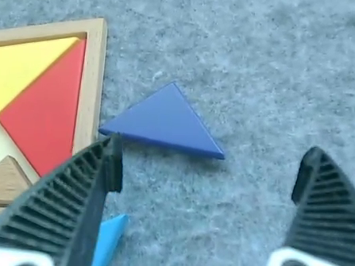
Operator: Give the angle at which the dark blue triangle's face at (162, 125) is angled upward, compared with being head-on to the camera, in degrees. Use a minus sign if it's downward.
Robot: 20
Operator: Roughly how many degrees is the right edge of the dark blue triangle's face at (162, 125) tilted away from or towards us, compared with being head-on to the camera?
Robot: 13 degrees towards us
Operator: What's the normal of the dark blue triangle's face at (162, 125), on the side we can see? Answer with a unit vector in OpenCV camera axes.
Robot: [-0.17, -0.32, -0.93]
